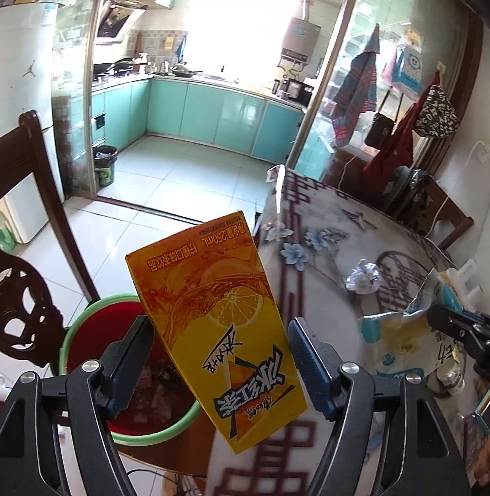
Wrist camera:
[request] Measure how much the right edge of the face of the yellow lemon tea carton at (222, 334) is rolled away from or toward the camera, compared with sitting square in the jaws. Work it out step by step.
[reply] Normal (right, down, forward): [0.44, -0.06, -0.90]
Line between the fingertips: [0.99, 0.01, 0.13]
Result: 19° away from the camera
